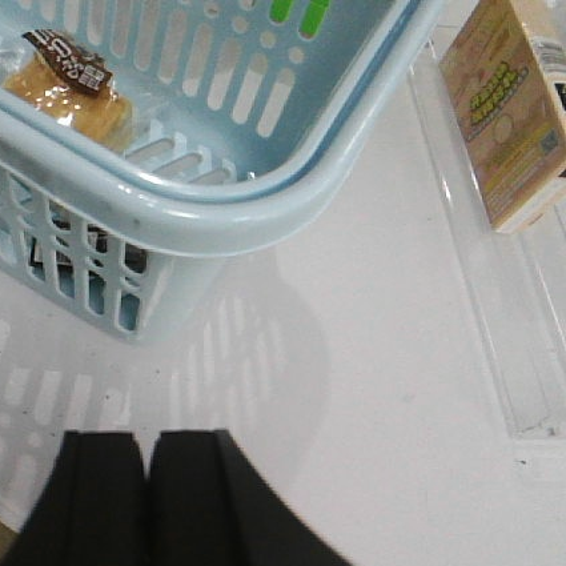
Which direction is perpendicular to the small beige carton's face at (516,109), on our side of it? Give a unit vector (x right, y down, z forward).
(-0.94, -0.04, -0.33)
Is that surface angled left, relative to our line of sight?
Yes.
